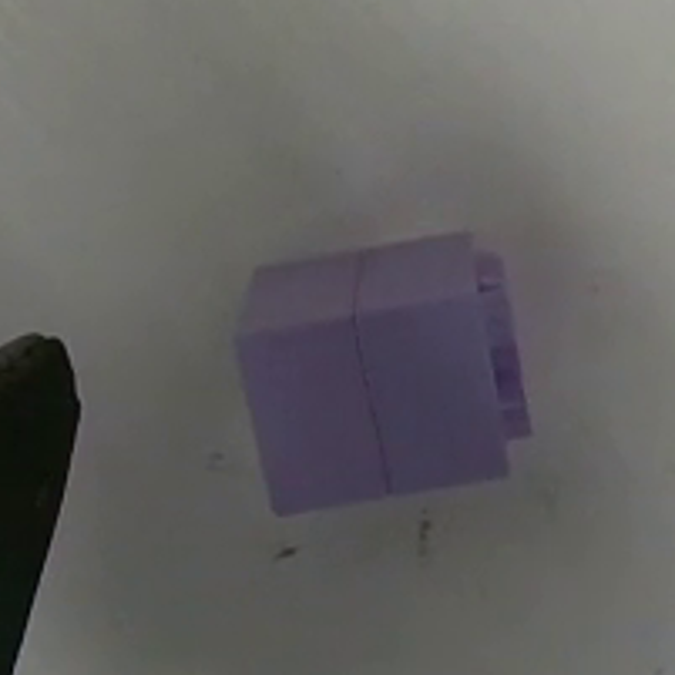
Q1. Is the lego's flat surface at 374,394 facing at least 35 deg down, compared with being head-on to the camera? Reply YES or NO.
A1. NO

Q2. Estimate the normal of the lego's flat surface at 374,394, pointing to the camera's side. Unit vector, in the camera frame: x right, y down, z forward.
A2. x=-0.06, y=0.35, z=-0.93

